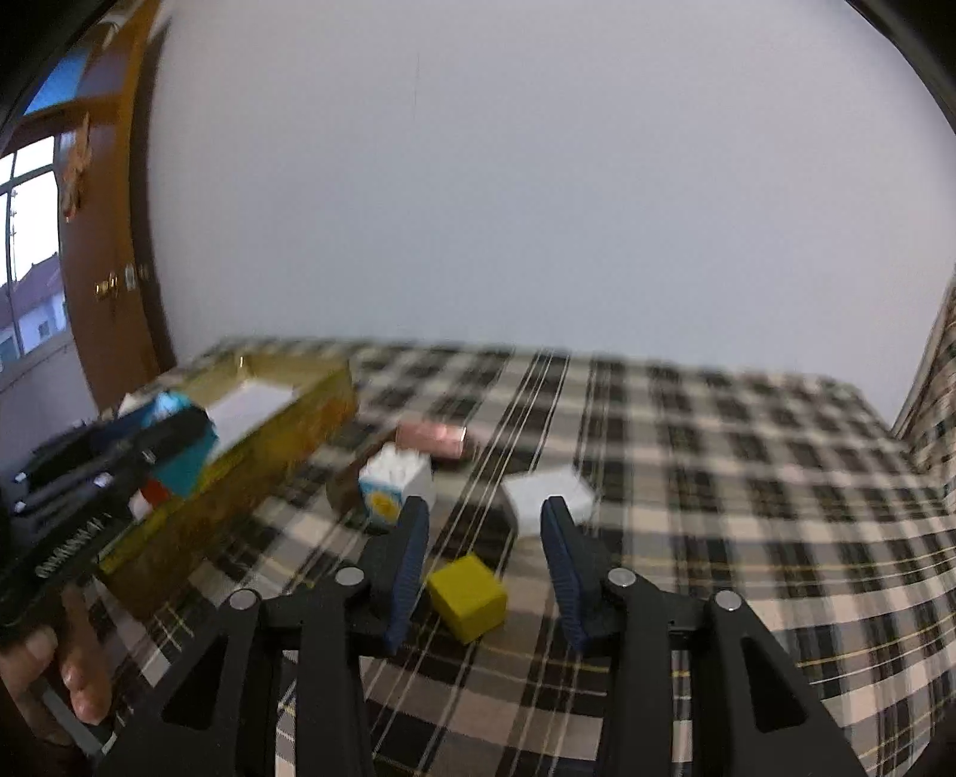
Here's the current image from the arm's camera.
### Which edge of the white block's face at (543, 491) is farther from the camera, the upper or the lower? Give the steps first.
Normal (right, down, forward): [-0.01, -0.89, -0.46]
Result: Upper.

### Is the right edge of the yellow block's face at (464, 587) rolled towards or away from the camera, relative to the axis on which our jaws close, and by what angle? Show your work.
Normal (right, down, forward): [0.01, -0.90, -0.43]
Line between the fingertips: [1.00, 0.00, -0.01]
Result: 1 deg away.

